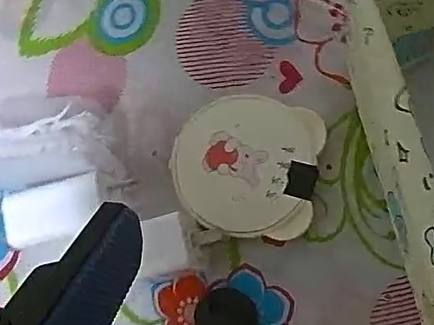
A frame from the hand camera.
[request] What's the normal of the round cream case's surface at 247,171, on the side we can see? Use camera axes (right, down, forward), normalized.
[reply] x=-0.23, y=-0.23, z=-0.94
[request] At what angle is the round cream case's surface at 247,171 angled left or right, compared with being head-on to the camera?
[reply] 11° left.
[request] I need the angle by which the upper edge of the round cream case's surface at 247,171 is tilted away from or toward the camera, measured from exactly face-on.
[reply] 13° away.
